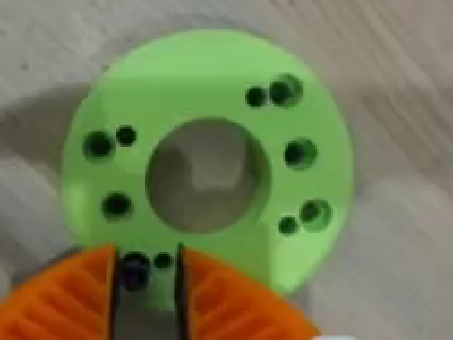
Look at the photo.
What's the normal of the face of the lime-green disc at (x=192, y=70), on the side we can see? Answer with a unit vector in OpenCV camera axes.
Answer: (0.18, 0.07, -0.98)
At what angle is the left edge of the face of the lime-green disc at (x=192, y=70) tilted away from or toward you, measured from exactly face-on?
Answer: 7° toward me
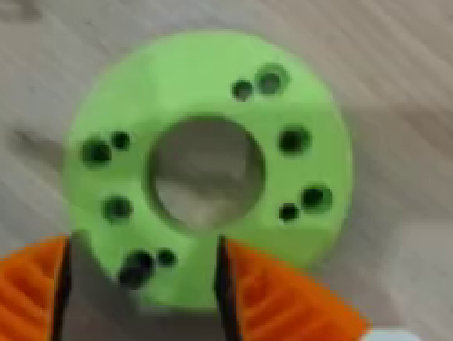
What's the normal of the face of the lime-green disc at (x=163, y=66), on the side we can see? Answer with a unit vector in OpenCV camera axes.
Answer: (0.02, 0.02, -1.00)
